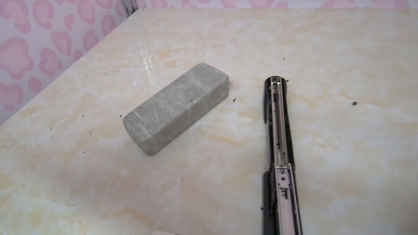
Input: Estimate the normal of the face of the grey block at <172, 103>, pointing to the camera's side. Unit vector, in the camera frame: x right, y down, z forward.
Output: x=-0.10, y=-0.72, z=-0.69
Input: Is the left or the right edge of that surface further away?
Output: the left edge
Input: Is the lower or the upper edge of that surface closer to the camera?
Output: the lower edge
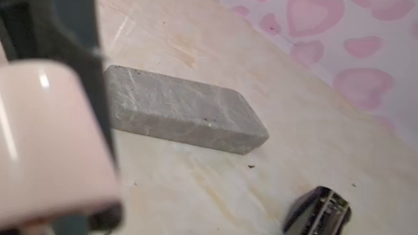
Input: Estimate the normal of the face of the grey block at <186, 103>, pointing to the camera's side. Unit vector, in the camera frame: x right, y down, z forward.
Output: x=0.56, y=-0.64, z=-0.53
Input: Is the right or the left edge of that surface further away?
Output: the right edge
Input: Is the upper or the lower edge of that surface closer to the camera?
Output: the lower edge
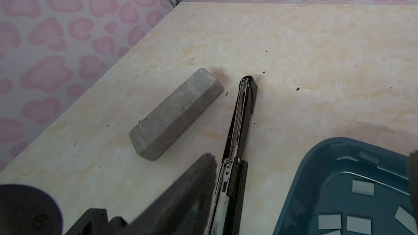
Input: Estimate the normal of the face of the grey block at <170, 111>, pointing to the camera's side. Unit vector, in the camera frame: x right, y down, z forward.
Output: x=-0.53, y=-0.48, z=-0.70
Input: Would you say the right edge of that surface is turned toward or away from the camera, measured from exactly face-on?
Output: toward the camera
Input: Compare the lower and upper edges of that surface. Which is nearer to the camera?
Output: the lower edge
